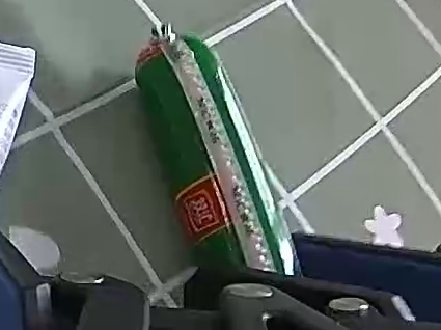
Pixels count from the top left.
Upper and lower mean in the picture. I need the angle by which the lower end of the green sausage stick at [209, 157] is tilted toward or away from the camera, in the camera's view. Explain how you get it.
Ends: lower [248, 291]; upper [162, 26]
Axis, upper to lower (right, down, forward): x=0.32, y=0.91, z=-0.26
Result: toward by 16°
